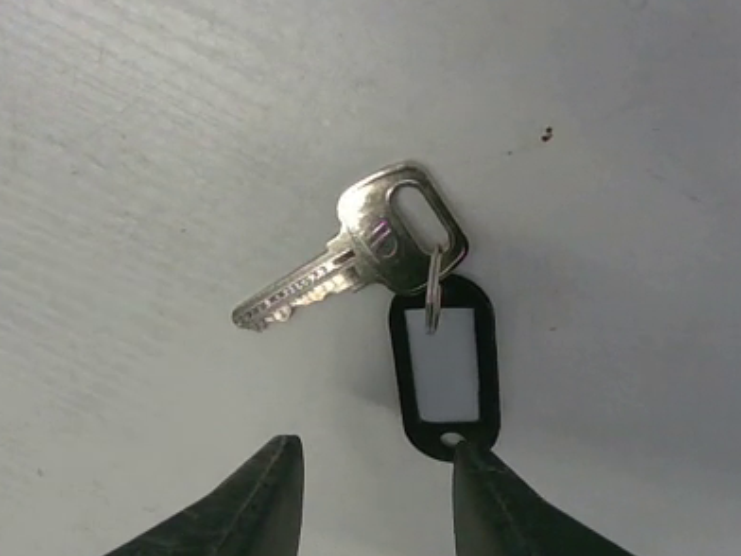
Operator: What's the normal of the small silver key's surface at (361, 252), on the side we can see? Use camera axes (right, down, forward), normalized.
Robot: [-0.16, 0.42, -0.89]
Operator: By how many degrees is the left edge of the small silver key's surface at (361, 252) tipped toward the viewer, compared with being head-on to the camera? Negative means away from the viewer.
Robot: -11
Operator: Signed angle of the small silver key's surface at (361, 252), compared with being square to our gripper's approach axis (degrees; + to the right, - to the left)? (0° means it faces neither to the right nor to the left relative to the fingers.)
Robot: -9
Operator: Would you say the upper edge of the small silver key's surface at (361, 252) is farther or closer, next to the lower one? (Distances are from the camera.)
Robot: closer
